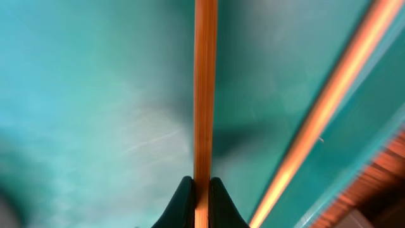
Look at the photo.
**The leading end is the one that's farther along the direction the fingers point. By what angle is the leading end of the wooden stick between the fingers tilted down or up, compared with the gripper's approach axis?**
up by 73°

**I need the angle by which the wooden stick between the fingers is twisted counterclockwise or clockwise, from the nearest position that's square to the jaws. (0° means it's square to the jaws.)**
clockwise by 1°

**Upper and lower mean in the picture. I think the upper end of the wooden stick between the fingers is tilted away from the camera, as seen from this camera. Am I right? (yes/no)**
no

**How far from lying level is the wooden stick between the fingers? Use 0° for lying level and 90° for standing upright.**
18°

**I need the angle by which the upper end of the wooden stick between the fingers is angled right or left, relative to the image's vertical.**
right by 1°

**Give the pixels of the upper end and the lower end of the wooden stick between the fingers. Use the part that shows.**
x=206, y=0 and x=200, y=227

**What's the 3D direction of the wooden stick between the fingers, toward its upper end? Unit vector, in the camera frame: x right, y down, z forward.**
(0.02, -0.99, -0.14)

